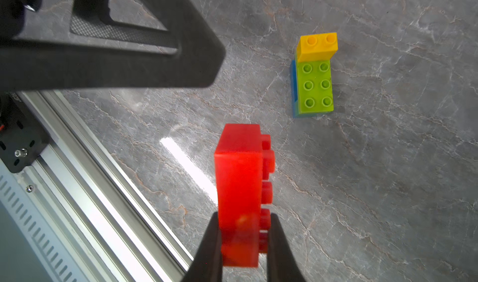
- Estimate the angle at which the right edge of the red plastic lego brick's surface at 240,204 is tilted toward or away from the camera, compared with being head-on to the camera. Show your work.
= Normal (right, down, forward): x=-0.09, y=0.36, z=-0.93
Result: Toward the camera by 6°.
